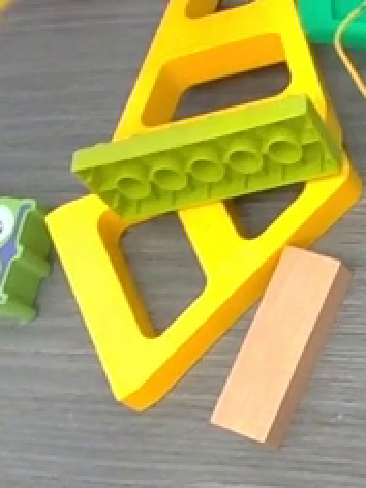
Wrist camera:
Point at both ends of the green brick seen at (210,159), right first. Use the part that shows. (334,127) and (81,192)
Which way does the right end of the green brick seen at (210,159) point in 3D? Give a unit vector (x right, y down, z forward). (0.85, -0.23, -0.48)
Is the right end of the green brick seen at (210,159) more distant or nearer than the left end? Nearer
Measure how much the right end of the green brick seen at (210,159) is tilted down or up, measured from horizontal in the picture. Up by 14 deg
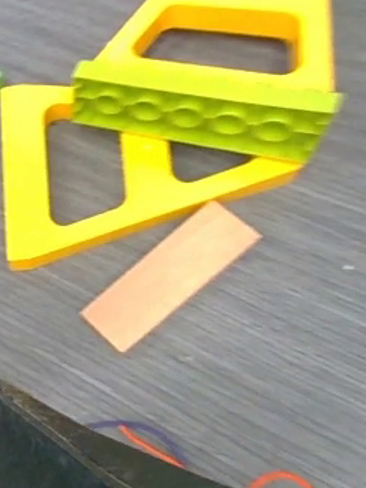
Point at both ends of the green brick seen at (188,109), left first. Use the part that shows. (70,85) and (326,135)
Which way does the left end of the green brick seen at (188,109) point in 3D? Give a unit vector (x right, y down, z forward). (-0.94, -0.33, -0.01)
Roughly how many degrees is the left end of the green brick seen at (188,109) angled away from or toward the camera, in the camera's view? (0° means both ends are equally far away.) Away from the camera by 3 deg
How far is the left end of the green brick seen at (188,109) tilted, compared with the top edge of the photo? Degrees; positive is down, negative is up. -11
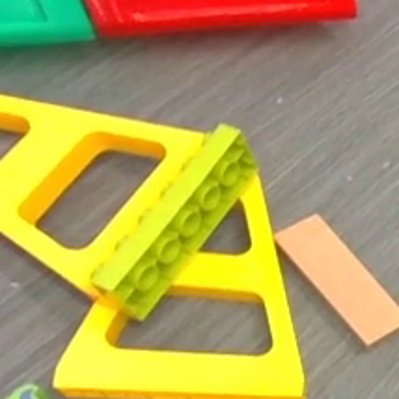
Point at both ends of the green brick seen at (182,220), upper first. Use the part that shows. (246,135) and (114,309)
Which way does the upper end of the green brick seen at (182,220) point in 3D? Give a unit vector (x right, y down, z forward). (0.53, -0.81, 0.26)
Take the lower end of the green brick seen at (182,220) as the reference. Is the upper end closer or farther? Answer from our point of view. Farther
